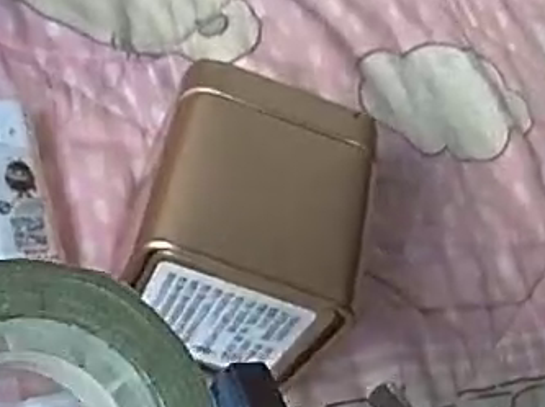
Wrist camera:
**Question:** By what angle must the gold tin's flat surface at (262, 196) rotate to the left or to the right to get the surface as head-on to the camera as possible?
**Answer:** Turn it left by 22 deg.

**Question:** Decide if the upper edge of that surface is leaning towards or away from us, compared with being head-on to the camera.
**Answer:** Away.

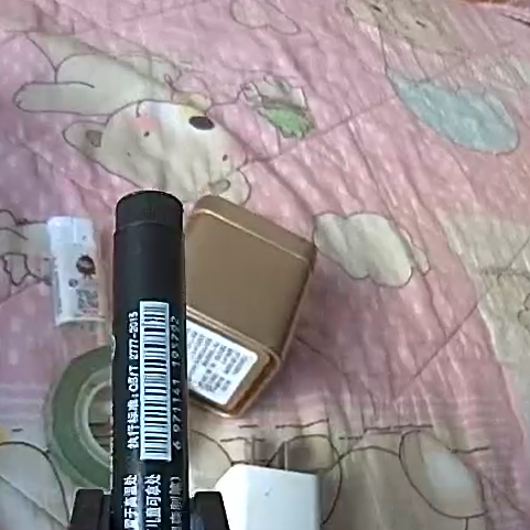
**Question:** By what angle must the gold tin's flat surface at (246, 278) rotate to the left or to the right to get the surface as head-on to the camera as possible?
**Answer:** Turn it left by 23 deg.

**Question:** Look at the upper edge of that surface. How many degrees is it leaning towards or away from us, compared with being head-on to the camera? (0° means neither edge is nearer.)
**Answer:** Away by 35 deg.

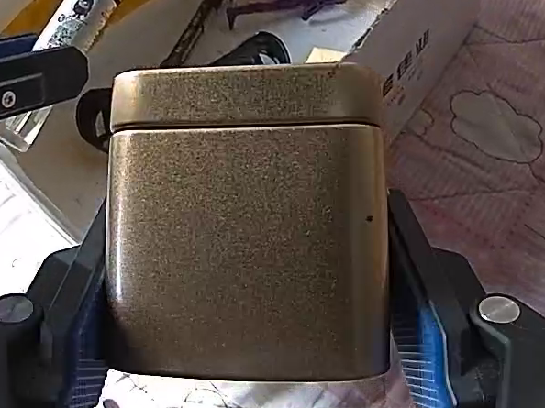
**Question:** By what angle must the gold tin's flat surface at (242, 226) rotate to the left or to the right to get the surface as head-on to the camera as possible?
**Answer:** Turn it right by 9 deg.

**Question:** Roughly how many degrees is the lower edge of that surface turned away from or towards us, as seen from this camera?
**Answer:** 0 deg.

